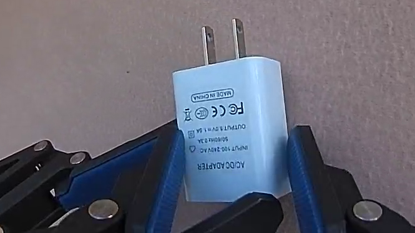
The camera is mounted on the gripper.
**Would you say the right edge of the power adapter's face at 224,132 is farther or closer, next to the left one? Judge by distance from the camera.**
closer

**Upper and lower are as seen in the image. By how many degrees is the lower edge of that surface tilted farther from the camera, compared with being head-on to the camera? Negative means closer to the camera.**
5

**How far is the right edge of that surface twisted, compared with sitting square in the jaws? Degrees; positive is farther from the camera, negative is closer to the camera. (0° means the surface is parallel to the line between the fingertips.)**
-30

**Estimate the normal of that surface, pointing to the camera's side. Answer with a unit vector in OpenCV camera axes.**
(-0.56, 0.03, -0.83)

